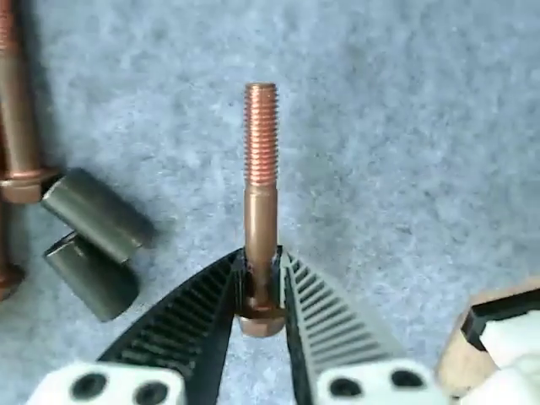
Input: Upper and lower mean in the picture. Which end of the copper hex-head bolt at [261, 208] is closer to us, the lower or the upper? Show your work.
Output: Ends: upper [263, 83]; lower [259, 336]
Axis, lower to upper (right, down, forward): (0.02, -0.96, -0.27)
Result: upper
